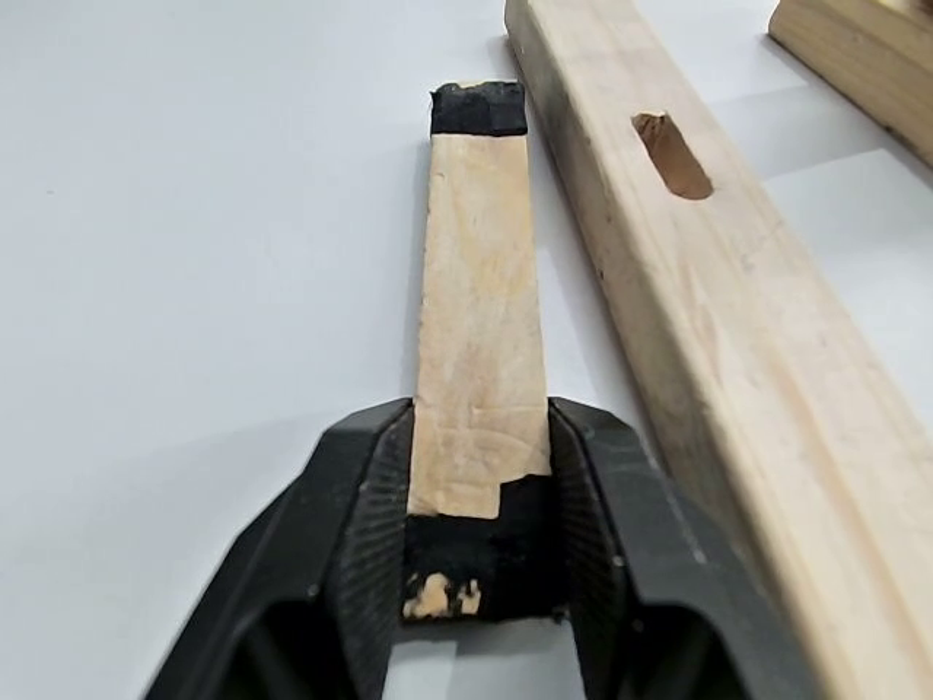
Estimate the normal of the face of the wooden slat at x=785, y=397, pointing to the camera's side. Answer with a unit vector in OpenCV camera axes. [0.00, -0.57, -0.82]
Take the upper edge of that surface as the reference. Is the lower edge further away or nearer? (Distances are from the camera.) Nearer.
